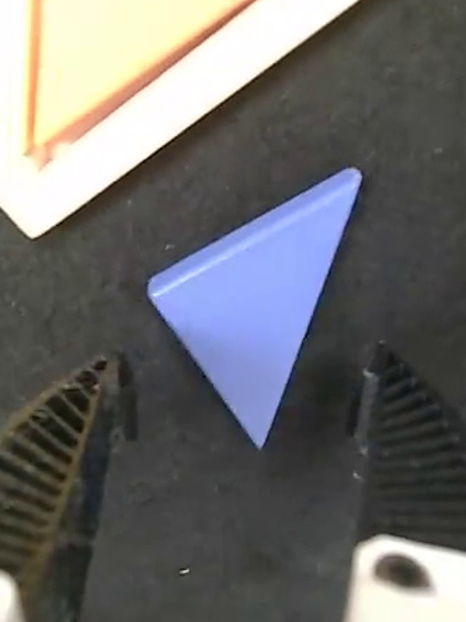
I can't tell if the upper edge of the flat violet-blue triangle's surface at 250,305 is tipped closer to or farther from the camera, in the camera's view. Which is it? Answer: closer to the camera
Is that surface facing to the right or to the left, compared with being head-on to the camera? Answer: to the right
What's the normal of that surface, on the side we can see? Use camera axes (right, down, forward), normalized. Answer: (0.11, 0.47, -0.87)
